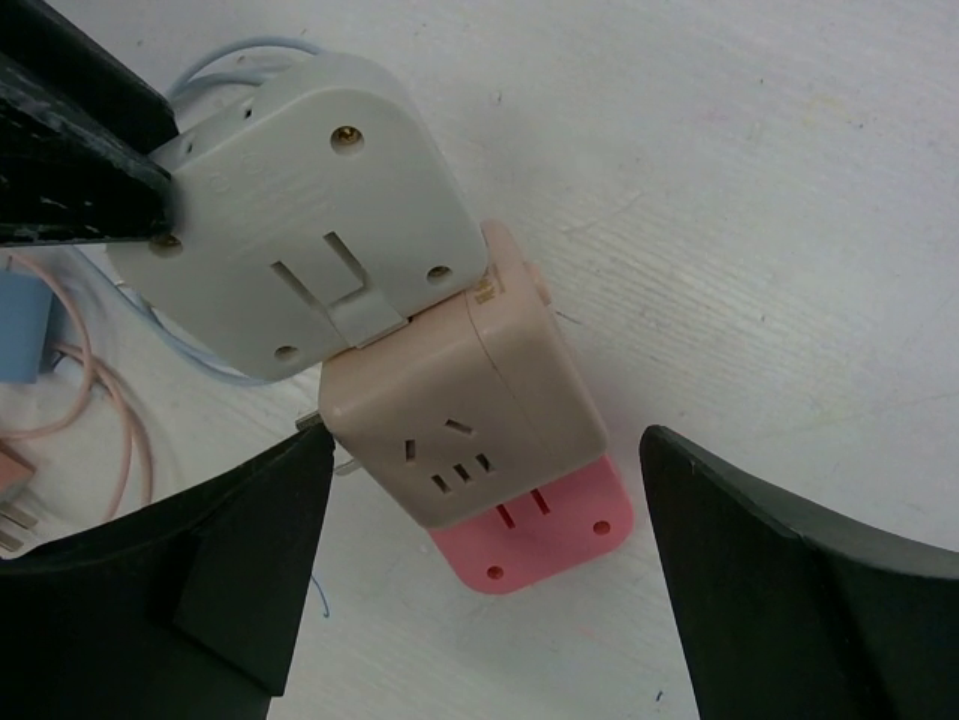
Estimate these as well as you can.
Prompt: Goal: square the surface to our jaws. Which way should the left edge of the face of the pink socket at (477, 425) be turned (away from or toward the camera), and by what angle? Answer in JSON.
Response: {"turn": "away", "degrees": 7}

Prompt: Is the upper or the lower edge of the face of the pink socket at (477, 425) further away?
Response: the lower edge

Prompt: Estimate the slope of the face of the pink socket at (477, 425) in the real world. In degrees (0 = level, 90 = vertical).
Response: 32 degrees

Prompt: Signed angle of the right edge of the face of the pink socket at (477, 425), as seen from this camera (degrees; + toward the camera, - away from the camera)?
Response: -7

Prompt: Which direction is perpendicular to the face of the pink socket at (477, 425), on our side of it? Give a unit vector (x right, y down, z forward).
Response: x=0.09, y=0.52, z=-0.85

